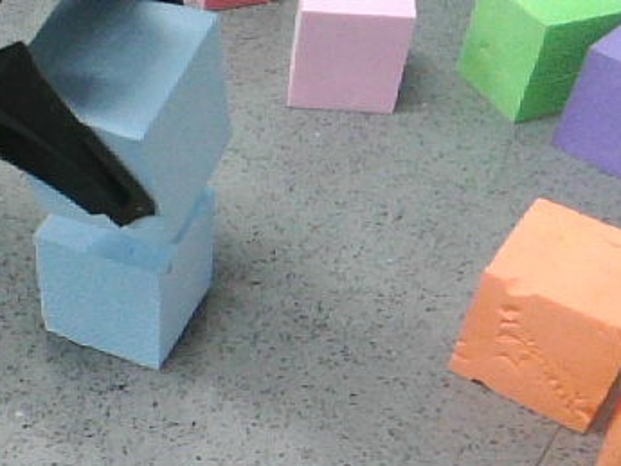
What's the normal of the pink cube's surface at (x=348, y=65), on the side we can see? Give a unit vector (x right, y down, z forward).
x=-0.01, y=0.64, z=-0.77
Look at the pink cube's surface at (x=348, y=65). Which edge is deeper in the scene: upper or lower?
lower
